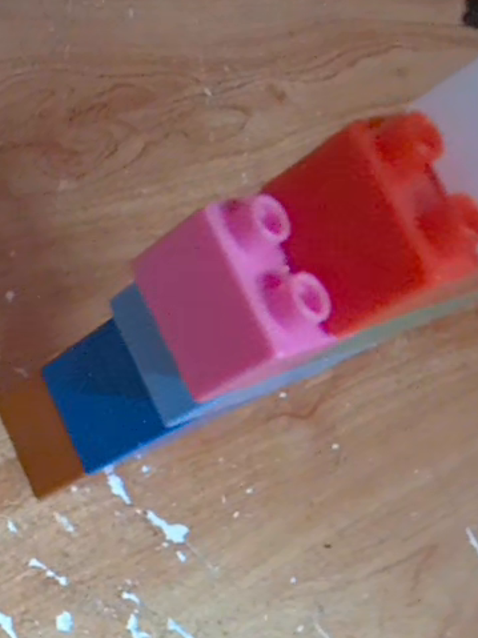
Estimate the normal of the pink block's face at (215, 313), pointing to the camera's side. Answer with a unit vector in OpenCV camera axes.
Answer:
x=-0.60, y=0.25, z=-0.76
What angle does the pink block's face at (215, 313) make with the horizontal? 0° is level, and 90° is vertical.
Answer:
79 degrees
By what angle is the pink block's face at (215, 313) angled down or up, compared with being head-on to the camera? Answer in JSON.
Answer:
{"direction": "down", "degrees": 18}
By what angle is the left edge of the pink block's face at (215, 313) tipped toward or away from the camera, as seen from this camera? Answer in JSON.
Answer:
{"direction": "away", "degrees": 39}
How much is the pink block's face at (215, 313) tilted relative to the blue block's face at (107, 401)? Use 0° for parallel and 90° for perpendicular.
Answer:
5 degrees
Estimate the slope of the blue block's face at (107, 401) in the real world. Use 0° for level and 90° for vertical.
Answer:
82 degrees
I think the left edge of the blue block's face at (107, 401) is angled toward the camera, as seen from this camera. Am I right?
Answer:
no
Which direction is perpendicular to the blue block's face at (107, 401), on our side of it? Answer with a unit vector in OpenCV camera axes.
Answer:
x=-0.60, y=0.16, z=-0.78
